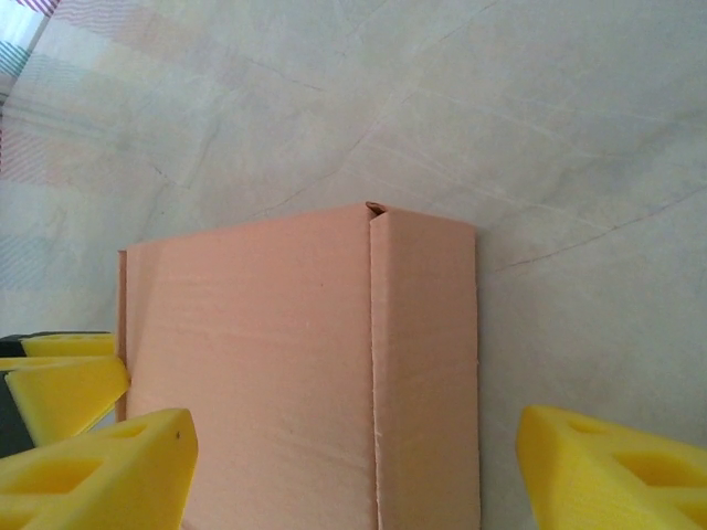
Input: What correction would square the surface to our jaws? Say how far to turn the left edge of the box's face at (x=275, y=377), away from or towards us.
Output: turn it 42 degrees towards us
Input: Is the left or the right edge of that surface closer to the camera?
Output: right
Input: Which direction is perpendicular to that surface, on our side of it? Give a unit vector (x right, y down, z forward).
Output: x=-0.67, y=-0.02, z=-0.74
